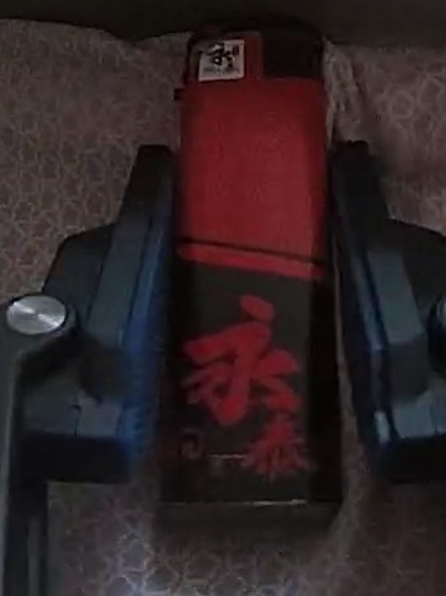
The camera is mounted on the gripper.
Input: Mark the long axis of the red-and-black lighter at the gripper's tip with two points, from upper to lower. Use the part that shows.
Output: (253, 27) and (250, 508)
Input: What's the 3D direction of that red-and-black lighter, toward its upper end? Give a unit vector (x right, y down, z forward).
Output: [0.02, -0.96, 0.26]
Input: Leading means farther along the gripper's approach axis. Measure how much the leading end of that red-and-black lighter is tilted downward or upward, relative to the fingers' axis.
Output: upward by 36°
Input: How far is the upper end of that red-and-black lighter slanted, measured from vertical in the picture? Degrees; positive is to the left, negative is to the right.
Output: 0
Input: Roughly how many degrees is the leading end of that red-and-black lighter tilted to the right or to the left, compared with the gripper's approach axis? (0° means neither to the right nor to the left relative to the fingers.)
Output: 0°
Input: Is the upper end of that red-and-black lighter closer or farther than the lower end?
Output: farther
